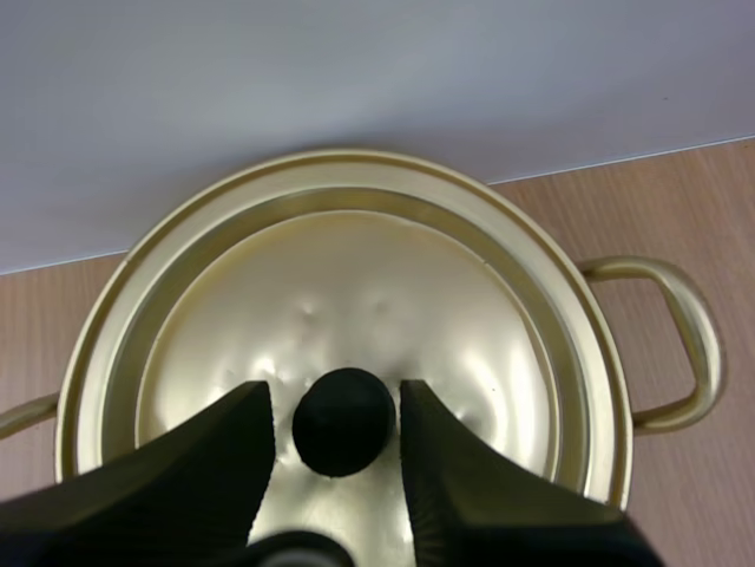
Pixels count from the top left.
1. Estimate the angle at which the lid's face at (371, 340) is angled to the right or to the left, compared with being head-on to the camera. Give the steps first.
Normal (right, down, forward): (-0.05, -0.20, -0.98)
Result: left by 4 degrees
